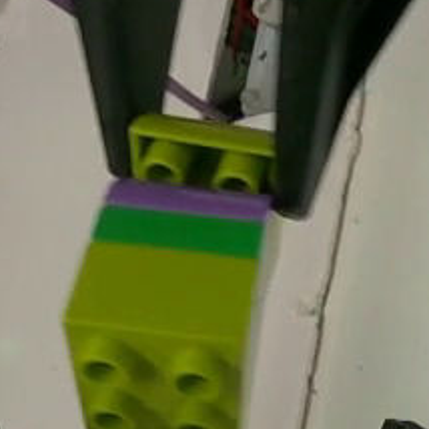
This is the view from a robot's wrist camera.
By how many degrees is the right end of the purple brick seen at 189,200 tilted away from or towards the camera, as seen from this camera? 8° towards
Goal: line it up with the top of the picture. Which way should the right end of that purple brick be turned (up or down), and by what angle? turn it 6° up
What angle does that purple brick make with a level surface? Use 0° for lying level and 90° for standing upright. 42°
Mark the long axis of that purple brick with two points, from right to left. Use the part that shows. 270,209 and 107,192
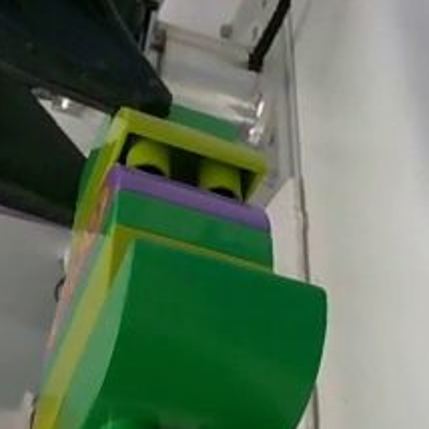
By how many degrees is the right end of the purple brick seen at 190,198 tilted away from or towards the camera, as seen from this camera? 5° away
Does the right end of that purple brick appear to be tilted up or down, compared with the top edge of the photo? down
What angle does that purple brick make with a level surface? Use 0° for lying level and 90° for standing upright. 77°
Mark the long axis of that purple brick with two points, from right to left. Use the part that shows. 272,223 and 108,173
